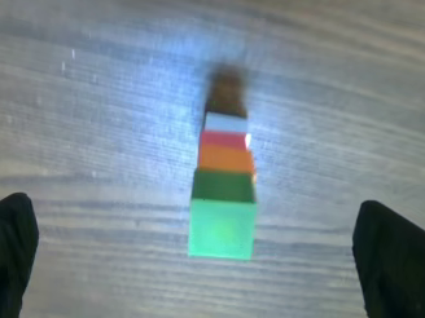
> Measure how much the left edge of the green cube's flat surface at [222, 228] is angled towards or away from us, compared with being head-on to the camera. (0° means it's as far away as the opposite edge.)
1 degree towards
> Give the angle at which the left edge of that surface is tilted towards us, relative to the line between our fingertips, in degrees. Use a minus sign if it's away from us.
-2
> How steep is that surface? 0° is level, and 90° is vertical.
2 degrees
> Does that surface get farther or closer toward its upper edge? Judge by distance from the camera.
Closer
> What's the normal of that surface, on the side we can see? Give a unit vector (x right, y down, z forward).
x=-0.01, y=0.39, z=-0.92
